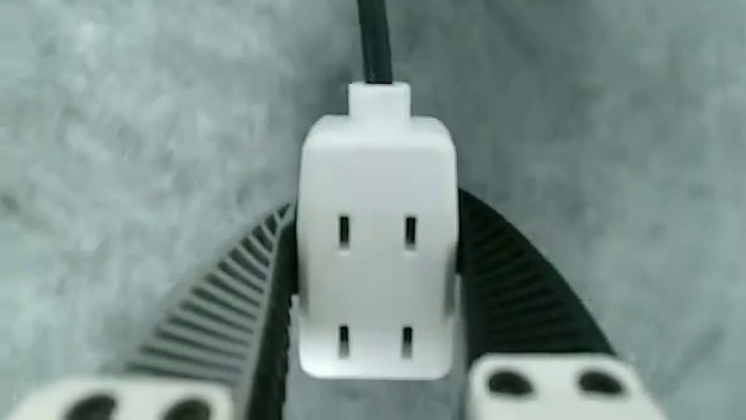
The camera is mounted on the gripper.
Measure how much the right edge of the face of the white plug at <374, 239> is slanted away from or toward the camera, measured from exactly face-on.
Toward the camera by 2°.
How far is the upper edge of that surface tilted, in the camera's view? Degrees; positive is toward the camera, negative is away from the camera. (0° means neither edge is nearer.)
14
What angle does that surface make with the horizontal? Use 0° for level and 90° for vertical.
12°.
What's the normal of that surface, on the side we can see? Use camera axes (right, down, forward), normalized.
x=-0.04, y=0.19, z=-0.98
